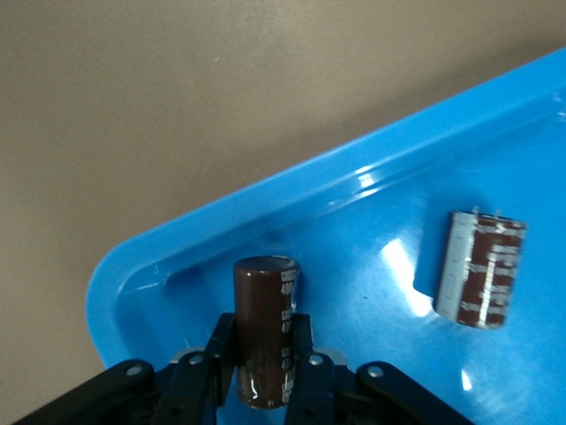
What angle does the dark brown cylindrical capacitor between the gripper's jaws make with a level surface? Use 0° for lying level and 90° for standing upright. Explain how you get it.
Ends: lower (264,408); upper (267,256)
Axis, upper to lower (right, down, forward): (-0.03, 0.99, 0.12)
Up: (-0.08, 0.10, -0.99)
Result: 1°
